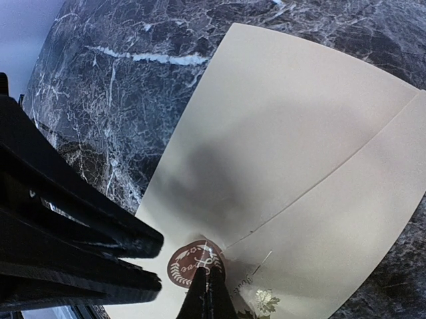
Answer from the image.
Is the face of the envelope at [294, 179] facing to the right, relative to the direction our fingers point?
nope
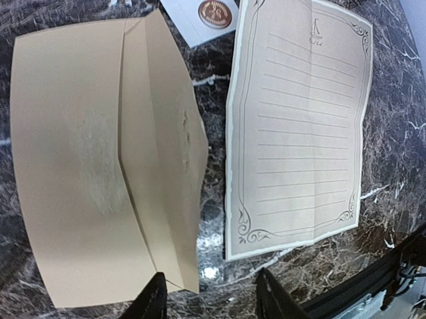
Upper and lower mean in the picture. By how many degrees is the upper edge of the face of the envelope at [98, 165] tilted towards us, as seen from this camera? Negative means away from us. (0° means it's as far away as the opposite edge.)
0
